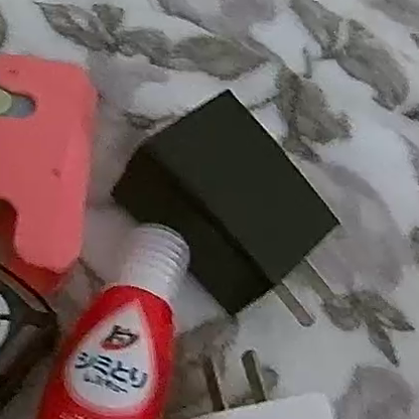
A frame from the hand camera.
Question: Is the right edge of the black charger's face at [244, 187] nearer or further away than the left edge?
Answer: further away

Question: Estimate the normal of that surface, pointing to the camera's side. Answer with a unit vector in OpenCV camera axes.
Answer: (0.45, -0.42, -0.79)

